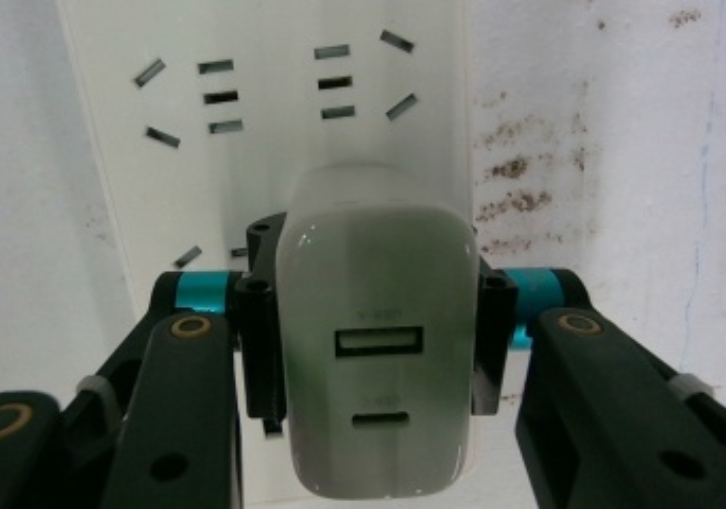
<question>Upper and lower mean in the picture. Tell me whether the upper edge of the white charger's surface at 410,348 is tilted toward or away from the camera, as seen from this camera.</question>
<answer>toward</answer>
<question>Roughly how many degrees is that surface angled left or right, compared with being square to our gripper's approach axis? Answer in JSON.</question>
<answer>{"direction": "left", "degrees": 1}</answer>
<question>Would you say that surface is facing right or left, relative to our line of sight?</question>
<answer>right</answer>
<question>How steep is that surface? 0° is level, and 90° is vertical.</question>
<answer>3°</answer>
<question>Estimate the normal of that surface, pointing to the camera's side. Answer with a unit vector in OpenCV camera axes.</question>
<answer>(0.10, 0.28, -0.95)</answer>
